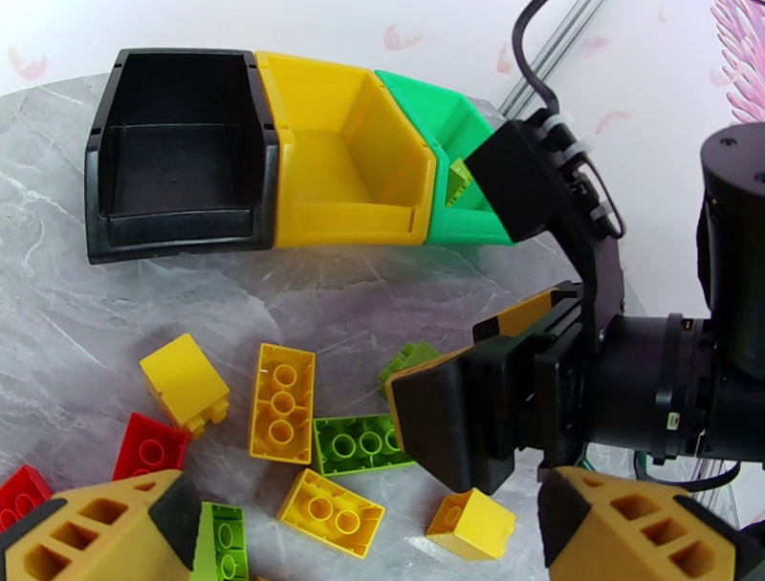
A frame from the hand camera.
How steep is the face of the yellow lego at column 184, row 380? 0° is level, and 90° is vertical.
1 deg
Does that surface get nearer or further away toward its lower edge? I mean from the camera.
nearer
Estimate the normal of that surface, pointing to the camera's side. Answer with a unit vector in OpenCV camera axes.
x=0.42, y=-0.53, z=-0.73
